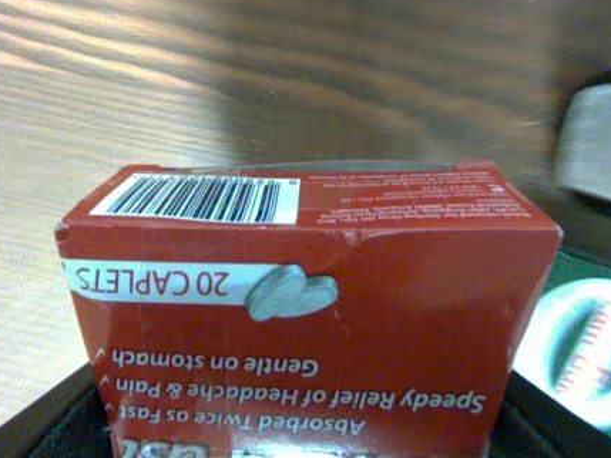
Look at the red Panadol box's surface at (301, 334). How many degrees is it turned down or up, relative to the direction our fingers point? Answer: 5° up.
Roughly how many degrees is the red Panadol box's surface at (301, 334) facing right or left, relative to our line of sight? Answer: 1° right.
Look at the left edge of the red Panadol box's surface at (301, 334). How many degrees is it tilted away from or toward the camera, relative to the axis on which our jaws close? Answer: 1° away from the camera.
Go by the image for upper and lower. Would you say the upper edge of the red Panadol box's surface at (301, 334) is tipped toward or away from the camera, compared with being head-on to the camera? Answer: Toward the camera.
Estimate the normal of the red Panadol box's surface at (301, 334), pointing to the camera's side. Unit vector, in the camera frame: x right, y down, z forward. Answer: (0.03, 0.42, -0.91)
